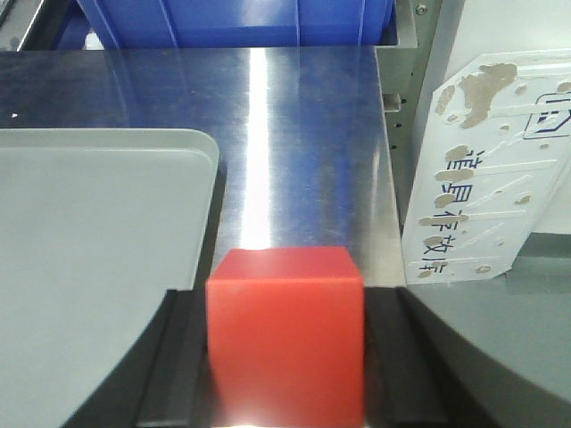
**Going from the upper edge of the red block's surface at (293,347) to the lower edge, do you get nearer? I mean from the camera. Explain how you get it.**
Normal (right, down, forward): (0.05, 0.11, -0.99)
Result: Nope.

